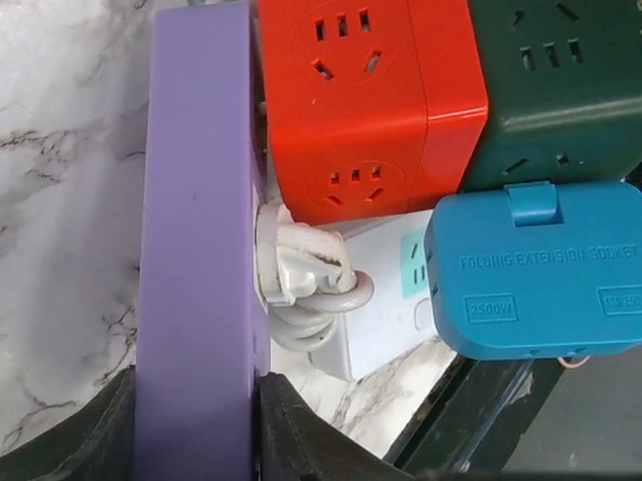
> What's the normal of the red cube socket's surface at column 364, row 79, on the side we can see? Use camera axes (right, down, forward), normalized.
x=0.07, y=-0.35, z=-0.93
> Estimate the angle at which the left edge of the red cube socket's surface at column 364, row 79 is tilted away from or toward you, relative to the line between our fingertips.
6 degrees away
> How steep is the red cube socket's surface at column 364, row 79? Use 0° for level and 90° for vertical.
48 degrees
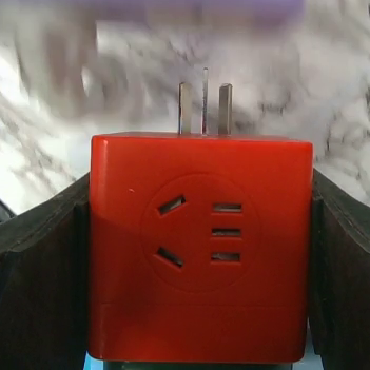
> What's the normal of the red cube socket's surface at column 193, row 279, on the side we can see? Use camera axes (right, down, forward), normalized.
x=-0.05, y=0.10, z=-0.99
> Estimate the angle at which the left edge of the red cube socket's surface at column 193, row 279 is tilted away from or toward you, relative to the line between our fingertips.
2 degrees toward
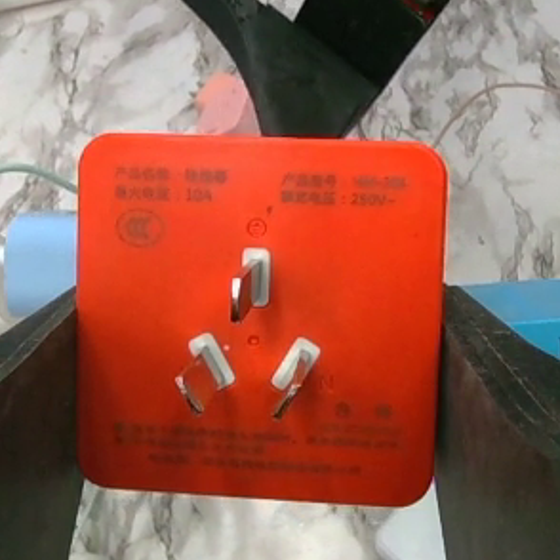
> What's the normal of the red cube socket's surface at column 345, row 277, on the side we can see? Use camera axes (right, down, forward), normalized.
x=-0.10, y=0.15, z=-0.98
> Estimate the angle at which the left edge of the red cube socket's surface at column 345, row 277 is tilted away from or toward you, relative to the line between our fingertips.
4 degrees away
